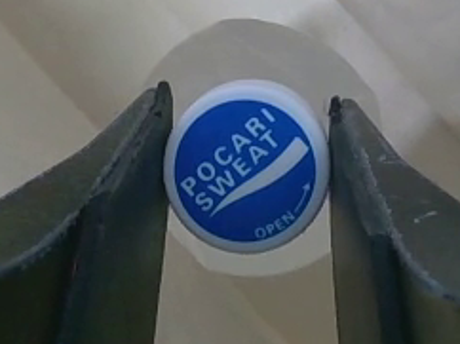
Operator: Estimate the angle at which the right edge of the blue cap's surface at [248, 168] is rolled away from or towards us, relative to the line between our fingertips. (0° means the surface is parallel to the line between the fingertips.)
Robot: towards us by 1°
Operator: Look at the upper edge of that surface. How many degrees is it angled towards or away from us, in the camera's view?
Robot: towards us by 3°
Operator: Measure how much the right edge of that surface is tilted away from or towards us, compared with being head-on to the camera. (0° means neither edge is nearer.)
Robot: towards us by 4°
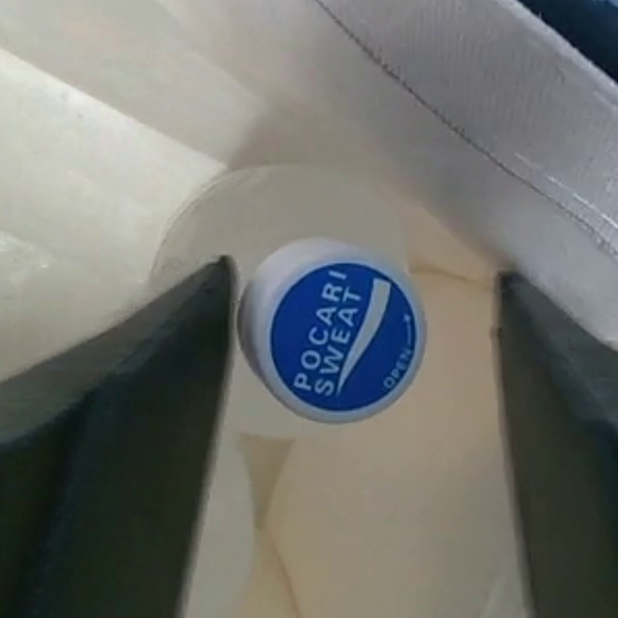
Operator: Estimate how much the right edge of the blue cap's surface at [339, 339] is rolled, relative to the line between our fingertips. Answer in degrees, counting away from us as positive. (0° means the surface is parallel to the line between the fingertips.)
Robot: 15
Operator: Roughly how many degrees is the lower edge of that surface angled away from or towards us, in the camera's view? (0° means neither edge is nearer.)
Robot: away from us by 9°
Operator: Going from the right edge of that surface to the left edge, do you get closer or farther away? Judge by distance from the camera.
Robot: closer
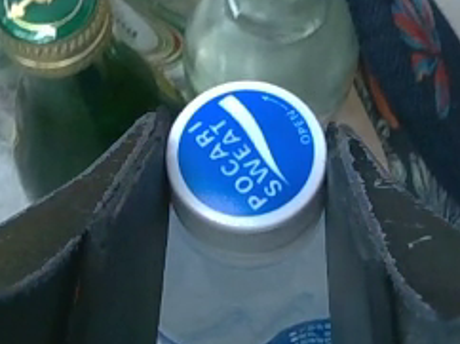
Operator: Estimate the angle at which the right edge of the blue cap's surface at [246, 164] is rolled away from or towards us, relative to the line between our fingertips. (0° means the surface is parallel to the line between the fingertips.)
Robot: away from us by 1°
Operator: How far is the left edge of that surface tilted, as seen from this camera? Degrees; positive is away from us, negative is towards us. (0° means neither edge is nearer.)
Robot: 2
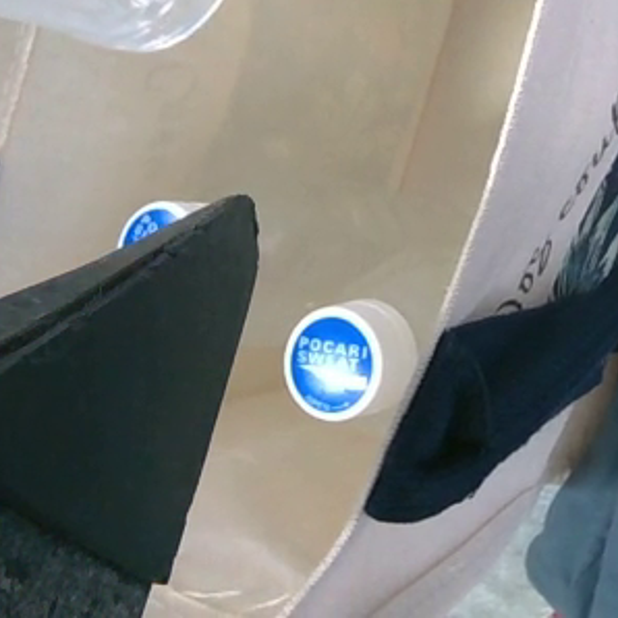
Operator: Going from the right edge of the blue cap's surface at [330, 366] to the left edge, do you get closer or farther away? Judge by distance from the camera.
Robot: farther away
